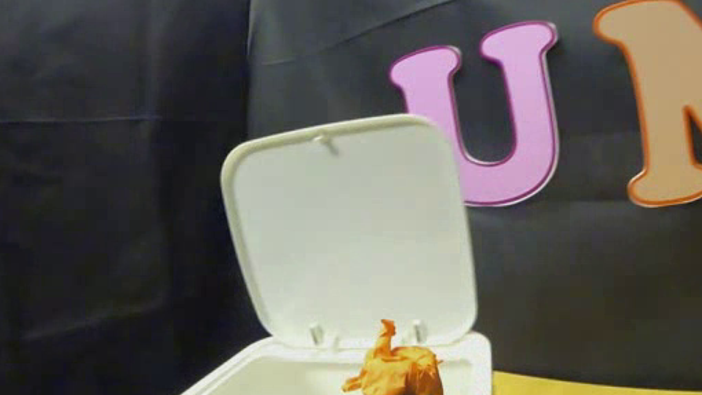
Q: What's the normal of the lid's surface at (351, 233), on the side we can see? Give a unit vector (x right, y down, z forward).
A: [-0.36, 0.16, -0.92]
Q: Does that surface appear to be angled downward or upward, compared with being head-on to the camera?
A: downward
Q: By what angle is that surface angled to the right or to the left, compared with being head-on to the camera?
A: to the left by 21°
